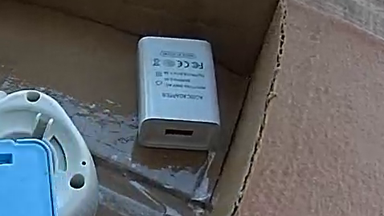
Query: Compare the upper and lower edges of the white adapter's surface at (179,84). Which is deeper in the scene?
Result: Upper.
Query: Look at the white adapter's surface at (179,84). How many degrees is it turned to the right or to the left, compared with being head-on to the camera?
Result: 10 deg right.
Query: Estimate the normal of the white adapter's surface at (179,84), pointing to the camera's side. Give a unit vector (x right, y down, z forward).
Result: x=0.16, y=-0.56, z=-0.81
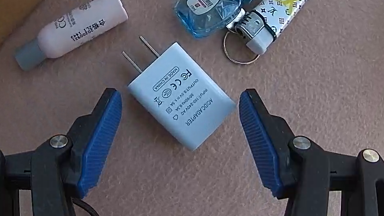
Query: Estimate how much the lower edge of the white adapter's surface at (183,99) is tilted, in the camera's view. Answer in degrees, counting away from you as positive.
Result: 0
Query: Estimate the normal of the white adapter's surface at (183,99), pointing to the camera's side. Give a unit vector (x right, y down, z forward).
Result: x=0.15, y=0.03, z=-0.99
